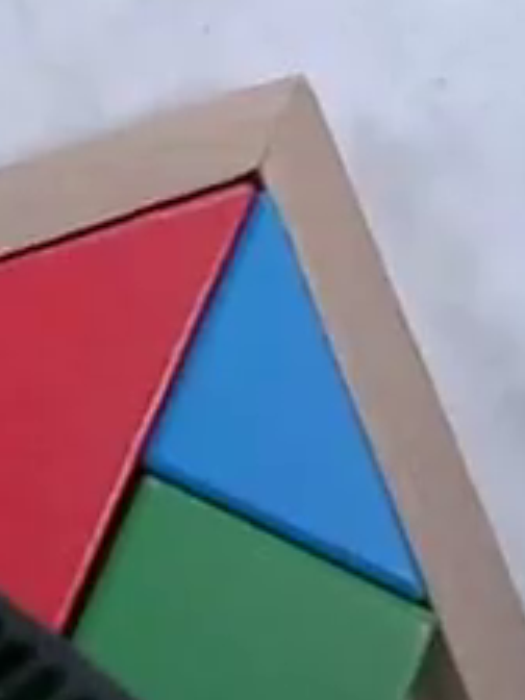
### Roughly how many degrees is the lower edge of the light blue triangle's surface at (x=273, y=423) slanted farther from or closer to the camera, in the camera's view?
8 degrees closer to the camera

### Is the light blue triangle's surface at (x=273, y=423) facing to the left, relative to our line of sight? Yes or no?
no

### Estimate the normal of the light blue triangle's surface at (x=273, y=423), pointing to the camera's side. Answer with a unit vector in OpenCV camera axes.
(0.35, -0.18, -0.92)

